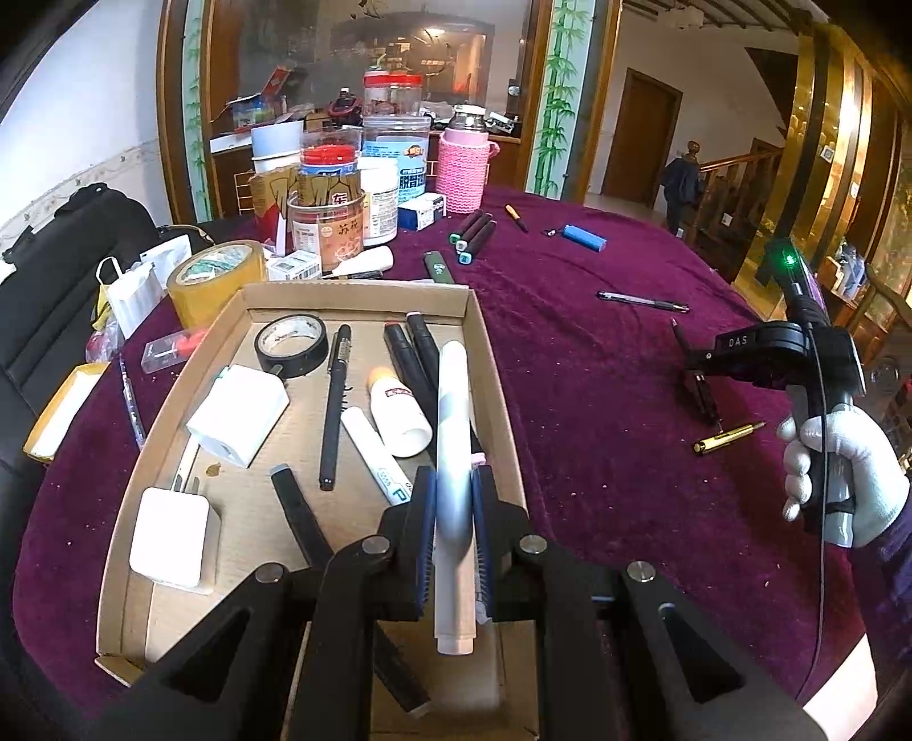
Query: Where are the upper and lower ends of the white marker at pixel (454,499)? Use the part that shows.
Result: (452,340) and (457,655)
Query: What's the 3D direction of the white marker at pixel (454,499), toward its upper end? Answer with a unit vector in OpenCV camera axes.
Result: (-0.02, -0.75, 0.66)
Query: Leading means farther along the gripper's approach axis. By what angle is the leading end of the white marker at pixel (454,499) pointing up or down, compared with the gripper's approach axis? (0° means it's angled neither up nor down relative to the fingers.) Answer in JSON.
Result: {"direction": "up", "degrees": 35}
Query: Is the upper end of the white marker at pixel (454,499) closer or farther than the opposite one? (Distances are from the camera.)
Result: farther
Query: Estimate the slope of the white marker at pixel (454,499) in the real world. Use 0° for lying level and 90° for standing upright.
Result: 5 deg
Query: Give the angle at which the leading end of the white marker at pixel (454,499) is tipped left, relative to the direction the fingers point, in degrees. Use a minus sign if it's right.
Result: 1
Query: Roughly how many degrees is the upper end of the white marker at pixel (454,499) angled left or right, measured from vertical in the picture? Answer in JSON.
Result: {"direction": "left", "degrees": 1}
